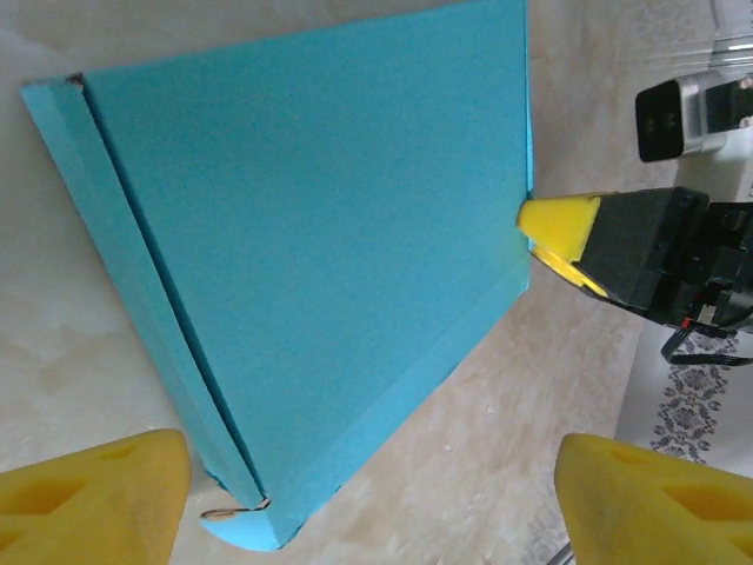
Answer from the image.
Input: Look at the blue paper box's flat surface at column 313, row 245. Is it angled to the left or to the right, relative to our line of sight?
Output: to the right
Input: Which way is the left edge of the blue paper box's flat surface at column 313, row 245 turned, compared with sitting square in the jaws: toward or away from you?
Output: toward me
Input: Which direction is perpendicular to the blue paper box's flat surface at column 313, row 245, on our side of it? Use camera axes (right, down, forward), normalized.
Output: [0.74, 0.16, -0.66]
